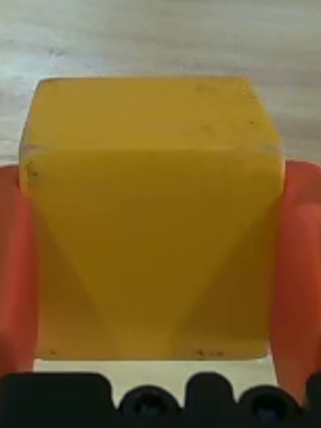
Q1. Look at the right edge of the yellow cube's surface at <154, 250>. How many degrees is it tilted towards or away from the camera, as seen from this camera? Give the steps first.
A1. Normal (right, down, forward): (0.04, 0.48, -0.88)
Result: Away by 2 deg.

